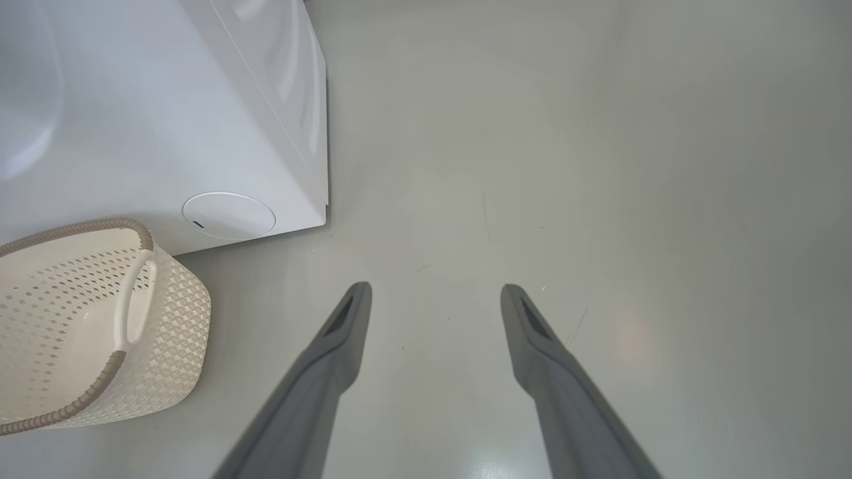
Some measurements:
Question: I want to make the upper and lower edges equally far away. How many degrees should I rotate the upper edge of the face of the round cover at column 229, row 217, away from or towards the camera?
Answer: turn it 55° away from the camera

